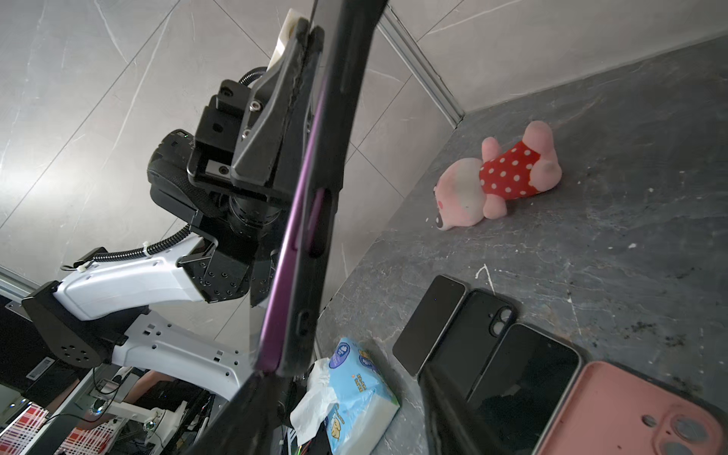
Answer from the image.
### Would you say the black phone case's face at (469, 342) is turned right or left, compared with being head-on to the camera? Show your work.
Normal (right, down, forward): (-0.71, -0.59, -0.38)
Result: Left

